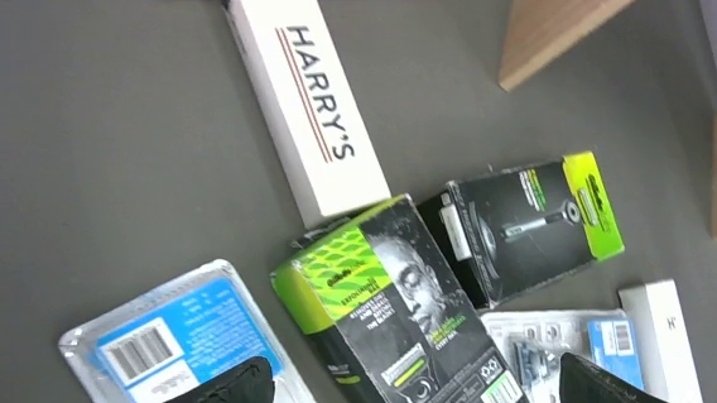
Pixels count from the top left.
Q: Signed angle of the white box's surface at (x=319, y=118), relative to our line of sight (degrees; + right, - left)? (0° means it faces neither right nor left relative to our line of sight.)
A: 25
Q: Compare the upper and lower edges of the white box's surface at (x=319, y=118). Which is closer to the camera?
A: Lower
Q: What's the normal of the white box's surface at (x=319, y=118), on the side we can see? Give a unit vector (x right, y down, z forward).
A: [0.43, -0.32, -0.84]
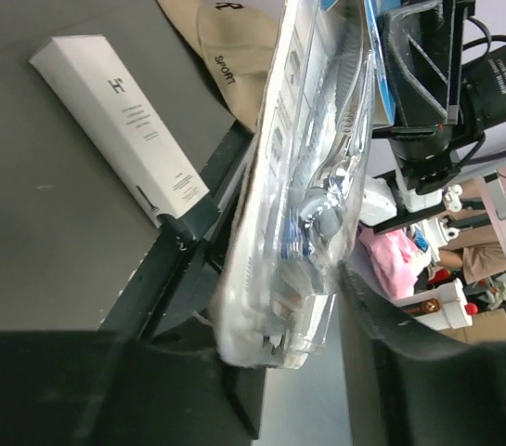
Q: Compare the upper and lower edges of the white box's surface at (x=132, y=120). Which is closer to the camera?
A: Lower
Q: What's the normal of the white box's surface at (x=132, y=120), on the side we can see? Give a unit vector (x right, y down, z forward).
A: [0.77, -0.32, -0.56]
